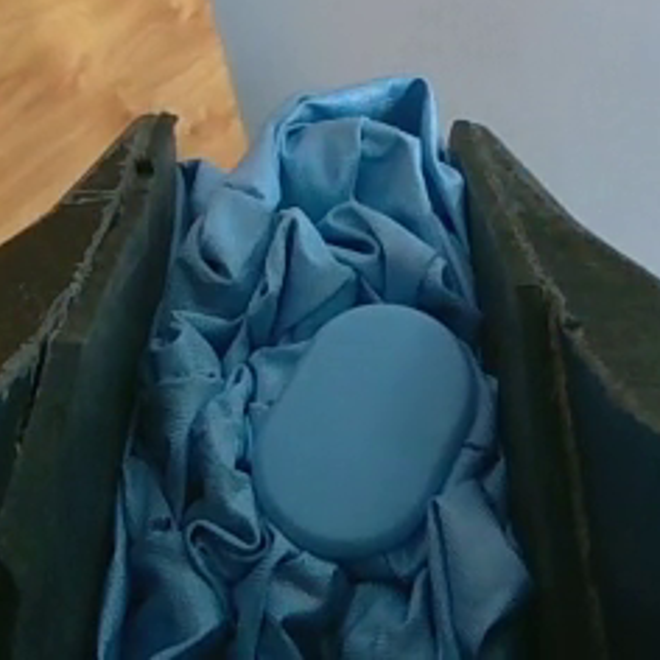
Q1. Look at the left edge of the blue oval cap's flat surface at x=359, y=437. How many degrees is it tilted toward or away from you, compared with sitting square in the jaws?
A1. away by 7 degrees

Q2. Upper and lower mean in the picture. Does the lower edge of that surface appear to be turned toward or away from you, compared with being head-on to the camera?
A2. toward

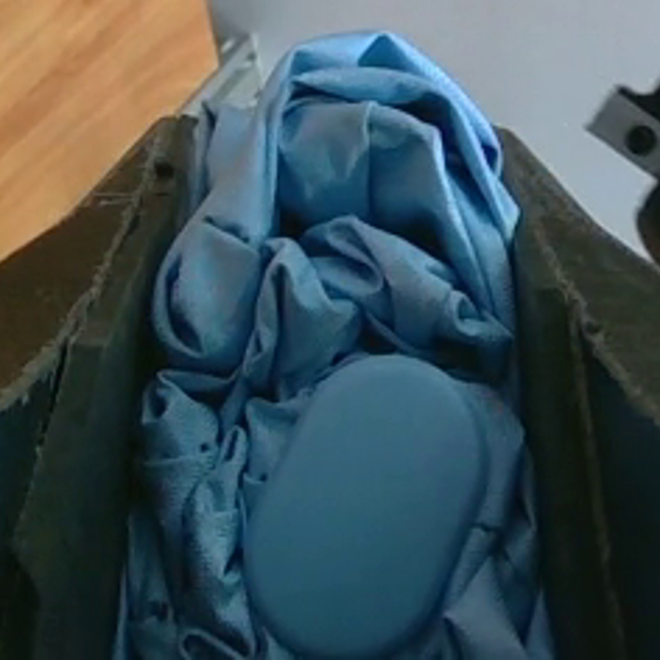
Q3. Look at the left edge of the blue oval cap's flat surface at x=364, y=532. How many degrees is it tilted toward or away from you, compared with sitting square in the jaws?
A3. away by 7 degrees

